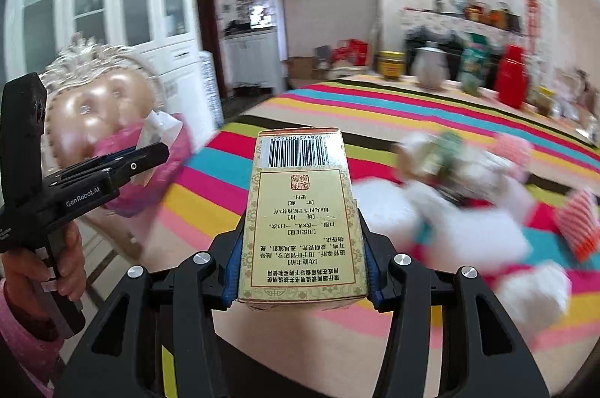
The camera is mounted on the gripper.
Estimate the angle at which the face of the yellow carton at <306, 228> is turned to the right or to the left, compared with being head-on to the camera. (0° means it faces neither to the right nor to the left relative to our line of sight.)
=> 3° to the left
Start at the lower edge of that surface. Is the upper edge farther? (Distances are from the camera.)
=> Yes
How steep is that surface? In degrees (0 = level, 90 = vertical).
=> 15°
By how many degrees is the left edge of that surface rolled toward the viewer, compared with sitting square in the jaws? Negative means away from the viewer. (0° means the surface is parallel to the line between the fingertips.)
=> -4
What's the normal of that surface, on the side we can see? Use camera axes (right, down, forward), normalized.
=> x=-0.07, y=-0.53, z=-0.84
